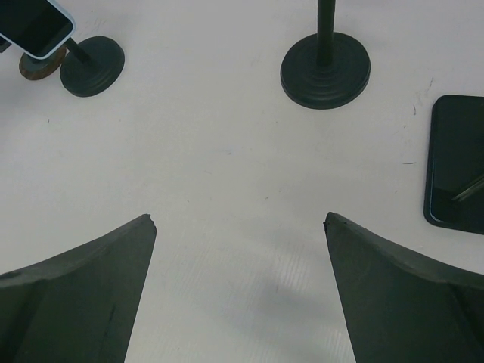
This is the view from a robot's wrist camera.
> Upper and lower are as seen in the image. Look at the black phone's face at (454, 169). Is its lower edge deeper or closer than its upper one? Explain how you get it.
Normal (right, down, forward): x=-0.23, y=-0.36, z=-0.91
Result: closer
